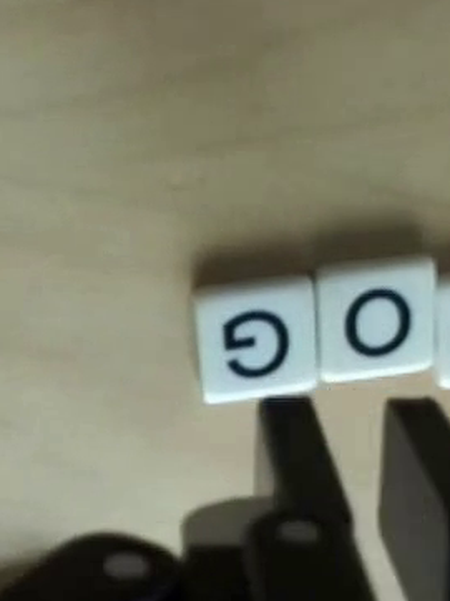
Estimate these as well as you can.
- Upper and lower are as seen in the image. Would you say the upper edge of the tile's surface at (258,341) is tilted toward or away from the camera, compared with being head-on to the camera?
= Toward
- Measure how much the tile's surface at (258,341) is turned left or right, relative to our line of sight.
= Right by 12 degrees
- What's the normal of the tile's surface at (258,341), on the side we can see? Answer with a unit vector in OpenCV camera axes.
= [0.17, 0.34, -0.93]
